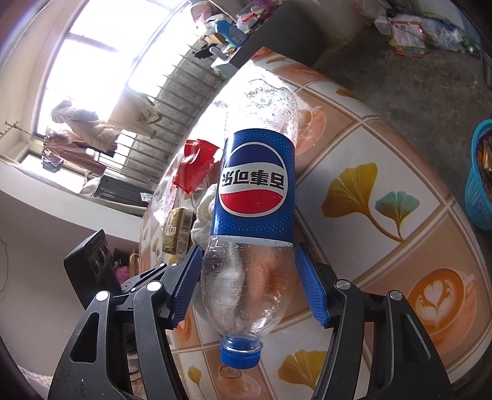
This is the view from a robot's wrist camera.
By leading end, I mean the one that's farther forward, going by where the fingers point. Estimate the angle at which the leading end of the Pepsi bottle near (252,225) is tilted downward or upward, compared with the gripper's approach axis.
Upward by 58°.

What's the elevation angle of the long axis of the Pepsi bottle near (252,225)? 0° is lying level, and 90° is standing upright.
1°.

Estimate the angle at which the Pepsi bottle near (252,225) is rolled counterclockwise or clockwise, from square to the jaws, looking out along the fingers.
Clockwise by 6°.

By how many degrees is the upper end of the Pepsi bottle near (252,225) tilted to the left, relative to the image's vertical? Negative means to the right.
-5

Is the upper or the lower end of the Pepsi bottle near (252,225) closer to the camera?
The lower end.

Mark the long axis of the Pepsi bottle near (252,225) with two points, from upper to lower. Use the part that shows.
(265,79) and (238,368)

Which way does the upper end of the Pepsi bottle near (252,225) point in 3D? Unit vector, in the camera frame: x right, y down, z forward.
[0.10, -0.95, 0.29]

